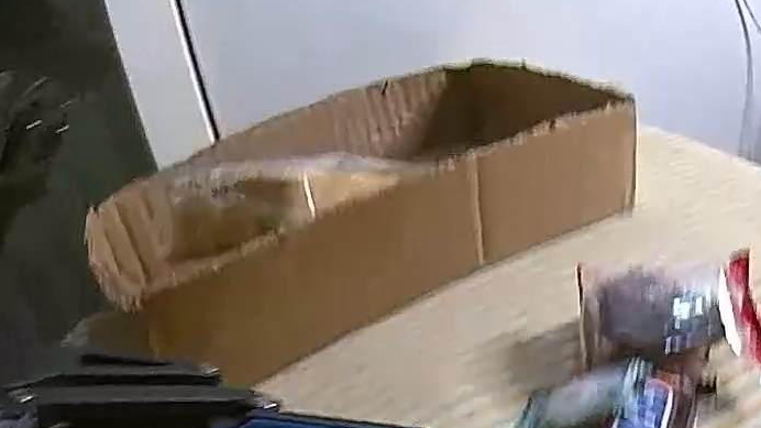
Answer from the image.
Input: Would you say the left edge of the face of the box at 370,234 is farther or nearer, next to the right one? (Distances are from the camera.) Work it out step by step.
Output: Normal (right, down, forward): (0.47, 0.36, -0.80)
Result: Nearer.
